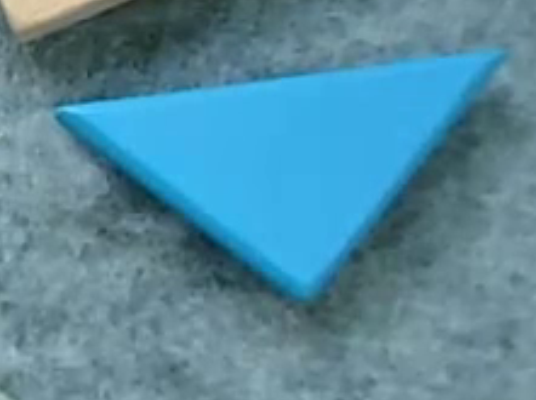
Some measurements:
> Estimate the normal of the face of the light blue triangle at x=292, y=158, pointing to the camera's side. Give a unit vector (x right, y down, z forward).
x=0.11, y=-0.05, z=-0.99
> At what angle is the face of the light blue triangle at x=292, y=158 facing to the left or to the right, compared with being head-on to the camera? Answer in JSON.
{"direction": "right", "degrees": 7}
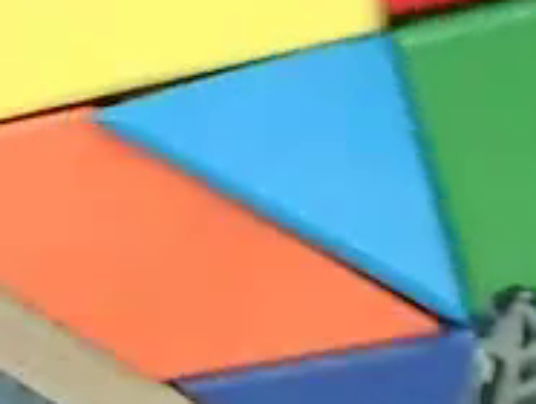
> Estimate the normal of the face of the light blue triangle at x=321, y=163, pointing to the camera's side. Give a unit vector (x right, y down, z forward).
x=0.06, y=0.32, z=-0.95
